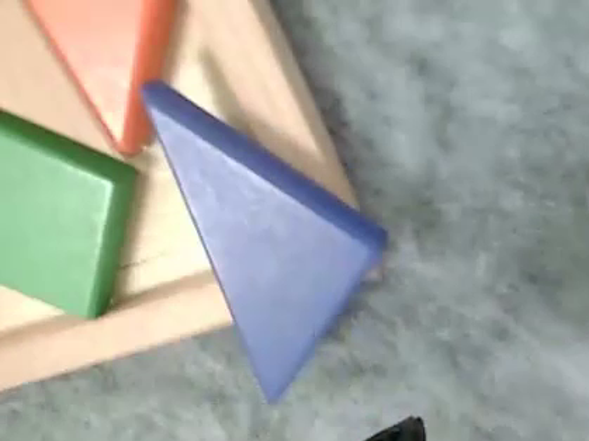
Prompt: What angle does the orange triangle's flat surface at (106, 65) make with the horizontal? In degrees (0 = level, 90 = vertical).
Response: 2 deg

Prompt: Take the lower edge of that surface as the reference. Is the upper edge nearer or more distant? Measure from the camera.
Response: nearer

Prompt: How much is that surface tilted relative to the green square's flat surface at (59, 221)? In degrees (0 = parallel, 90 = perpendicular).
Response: 2 deg

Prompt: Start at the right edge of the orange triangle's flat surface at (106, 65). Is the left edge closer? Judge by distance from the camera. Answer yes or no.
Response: no

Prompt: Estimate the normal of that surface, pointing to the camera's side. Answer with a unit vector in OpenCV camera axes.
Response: [-0.26, 0.36, -0.89]

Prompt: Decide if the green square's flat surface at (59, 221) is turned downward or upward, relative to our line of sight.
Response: down

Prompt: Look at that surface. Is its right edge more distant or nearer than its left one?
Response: nearer

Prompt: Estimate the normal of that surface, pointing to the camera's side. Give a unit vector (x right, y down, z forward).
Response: [-0.29, 0.35, -0.89]

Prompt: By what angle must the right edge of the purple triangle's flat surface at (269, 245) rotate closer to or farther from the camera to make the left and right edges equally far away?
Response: turn it farther from the camera by 29 deg

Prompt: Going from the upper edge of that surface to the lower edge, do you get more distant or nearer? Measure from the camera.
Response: more distant

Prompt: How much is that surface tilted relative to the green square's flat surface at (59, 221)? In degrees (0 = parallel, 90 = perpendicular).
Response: 8 deg

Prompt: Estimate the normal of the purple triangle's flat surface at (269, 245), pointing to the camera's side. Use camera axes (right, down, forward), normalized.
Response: [-0.42, 0.34, -0.84]

